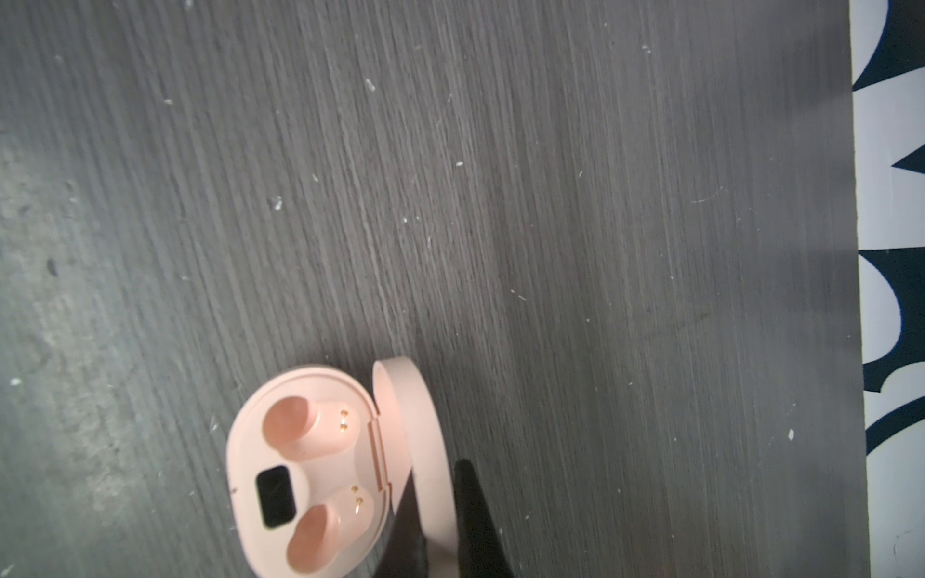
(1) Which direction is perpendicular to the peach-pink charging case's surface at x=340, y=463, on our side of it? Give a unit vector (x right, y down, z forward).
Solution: (0.53, -0.12, -0.84)
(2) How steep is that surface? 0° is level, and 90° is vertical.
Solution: 12°
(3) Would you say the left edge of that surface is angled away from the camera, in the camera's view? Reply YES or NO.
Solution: NO
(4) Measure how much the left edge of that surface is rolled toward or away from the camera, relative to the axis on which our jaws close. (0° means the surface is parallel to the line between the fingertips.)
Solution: toward the camera by 28°
